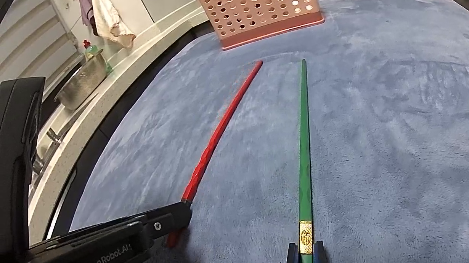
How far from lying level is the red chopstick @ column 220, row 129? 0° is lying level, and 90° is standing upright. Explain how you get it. Ends: lower column 185, row 203; upper column 261, row 60
Axis, upper to lower (right, down, forward): x=-0.35, y=0.72, z=-0.60
Up: x=-0.46, y=-0.69, z=-0.56
Result: 0 degrees
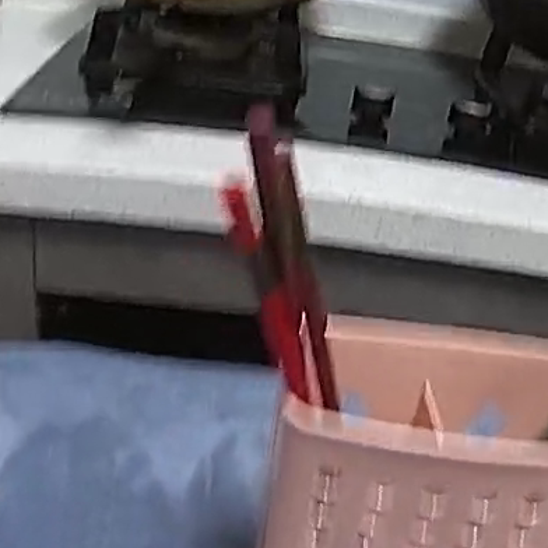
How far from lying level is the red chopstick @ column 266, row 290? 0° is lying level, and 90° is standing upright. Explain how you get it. Ends: upper column 229, row 179; lower column 302, row 401
Axis, lower to upper (right, down, forward): x=-0.26, y=-0.82, z=-0.52
Up: x=0.12, y=-0.86, z=-0.50
Result: 68 degrees
